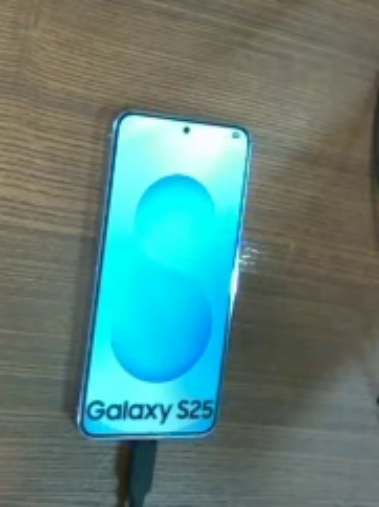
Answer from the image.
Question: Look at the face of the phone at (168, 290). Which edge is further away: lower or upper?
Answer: lower

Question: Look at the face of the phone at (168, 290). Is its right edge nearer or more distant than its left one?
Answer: more distant

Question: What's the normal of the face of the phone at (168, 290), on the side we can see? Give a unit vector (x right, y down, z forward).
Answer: x=0.46, y=0.18, z=-0.87

